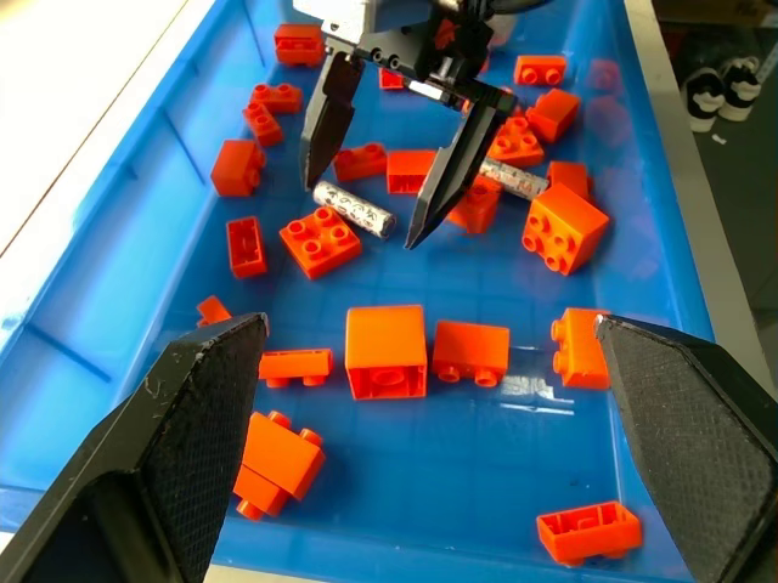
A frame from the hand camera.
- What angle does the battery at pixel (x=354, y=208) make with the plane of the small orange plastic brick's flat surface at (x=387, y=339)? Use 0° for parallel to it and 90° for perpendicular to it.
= 0 deg
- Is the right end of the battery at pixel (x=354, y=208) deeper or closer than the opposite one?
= closer
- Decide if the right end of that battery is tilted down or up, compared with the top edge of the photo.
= down
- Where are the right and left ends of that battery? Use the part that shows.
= (x=393, y=229) and (x=314, y=187)
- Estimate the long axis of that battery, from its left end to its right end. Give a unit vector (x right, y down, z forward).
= x=0.79, y=0.48, z=-0.37
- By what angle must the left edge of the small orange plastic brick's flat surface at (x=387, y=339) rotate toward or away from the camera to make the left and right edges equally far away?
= turn it 4 deg toward the camera
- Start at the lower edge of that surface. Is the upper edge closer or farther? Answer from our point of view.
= farther
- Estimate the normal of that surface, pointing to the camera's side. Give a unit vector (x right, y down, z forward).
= x=-0.05, y=-0.56, z=-0.83
